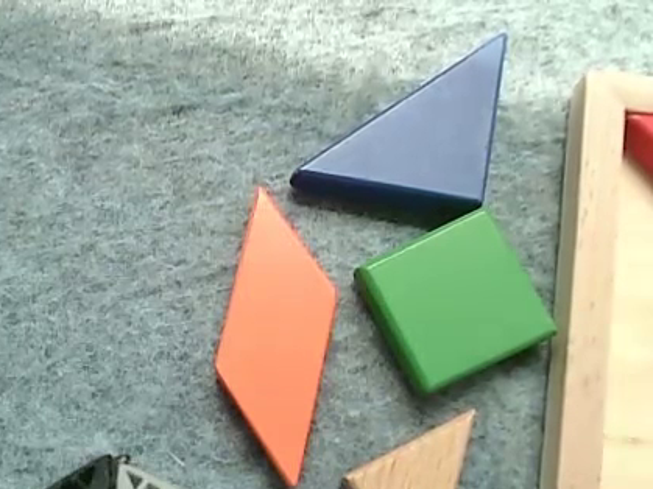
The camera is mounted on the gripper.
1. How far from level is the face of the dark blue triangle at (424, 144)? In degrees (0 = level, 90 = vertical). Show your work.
Normal (right, down, forward): x=0.16, y=-0.32, z=-0.93
Up: x=0.16, y=-0.33, z=-0.93
Result: 0 degrees.
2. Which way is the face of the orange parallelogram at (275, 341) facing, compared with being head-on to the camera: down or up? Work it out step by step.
Normal (right, down, forward): x=0.14, y=-0.32, z=-0.94
Result: Up.
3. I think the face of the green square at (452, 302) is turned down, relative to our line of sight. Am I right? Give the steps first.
Normal (right, down, forward): x=0.16, y=-0.33, z=-0.93
Result: Nope.
